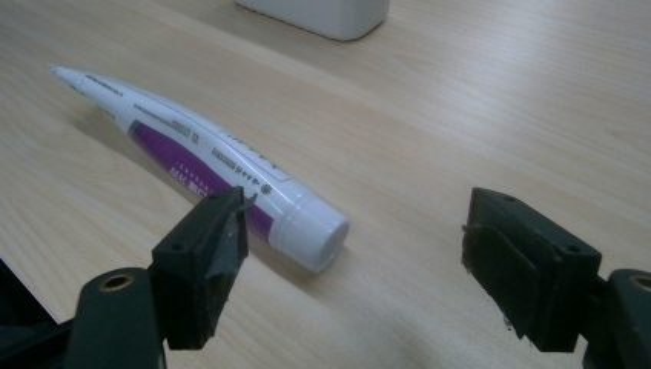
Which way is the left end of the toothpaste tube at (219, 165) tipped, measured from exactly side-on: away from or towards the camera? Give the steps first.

Ends: left (59, 59); right (343, 246)
Axis, right to left (right, down, forward): [-0.81, -0.48, 0.35]
Result: Away from the camera.

